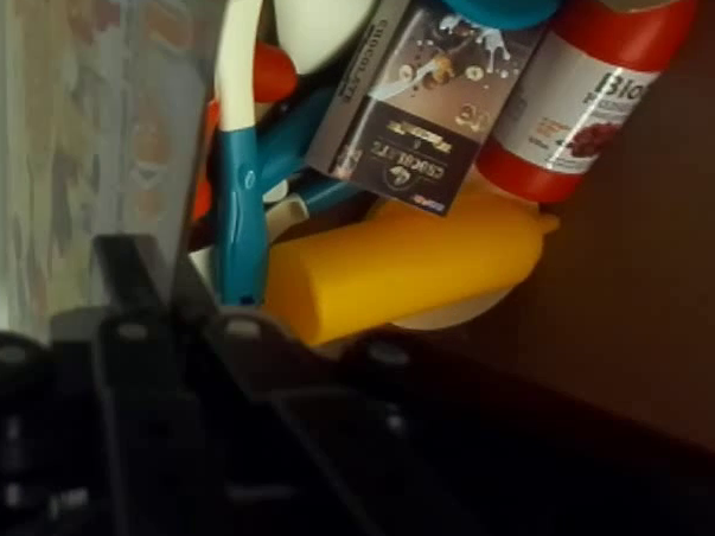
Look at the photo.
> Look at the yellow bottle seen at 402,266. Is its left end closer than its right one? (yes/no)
yes
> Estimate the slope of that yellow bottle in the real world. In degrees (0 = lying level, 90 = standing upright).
7 deg
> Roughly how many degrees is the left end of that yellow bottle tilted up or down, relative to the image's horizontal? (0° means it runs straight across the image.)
16 deg down
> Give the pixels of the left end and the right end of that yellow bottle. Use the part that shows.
264,307 and 557,221
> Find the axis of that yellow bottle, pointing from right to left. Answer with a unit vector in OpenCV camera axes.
(-0.84, 0.28, -0.47)
